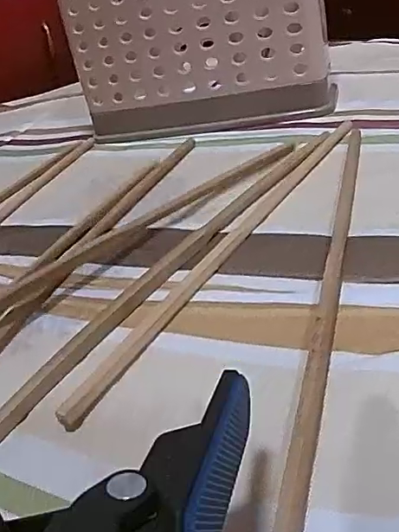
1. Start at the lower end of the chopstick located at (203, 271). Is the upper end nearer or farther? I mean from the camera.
Farther.
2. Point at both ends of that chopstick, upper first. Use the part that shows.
(352, 122) and (63, 425)
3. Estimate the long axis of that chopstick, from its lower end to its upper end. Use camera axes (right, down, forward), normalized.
[0.58, -0.59, 0.56]
